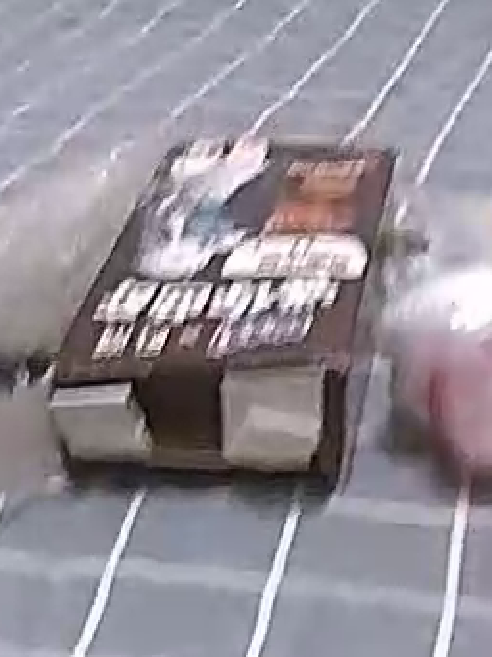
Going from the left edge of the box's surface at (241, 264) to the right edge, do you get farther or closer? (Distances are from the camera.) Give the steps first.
Normal (right, down, forward): [-0.13, -0.82, -0.55]
Result: closer

